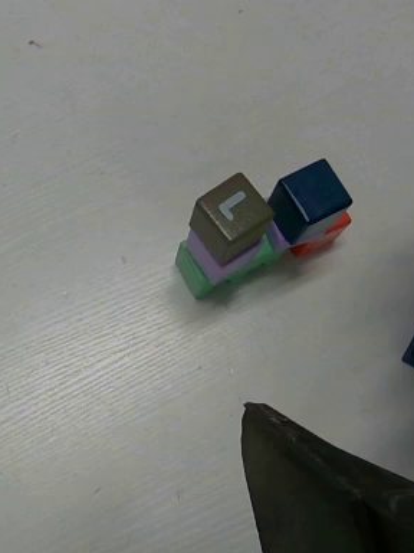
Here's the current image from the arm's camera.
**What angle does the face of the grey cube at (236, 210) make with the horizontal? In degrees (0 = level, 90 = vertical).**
1°

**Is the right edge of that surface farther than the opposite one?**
yes

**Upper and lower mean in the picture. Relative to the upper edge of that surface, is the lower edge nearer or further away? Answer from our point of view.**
nearer

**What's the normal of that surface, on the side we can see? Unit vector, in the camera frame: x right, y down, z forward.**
[0.16, -0.31, -0.94]

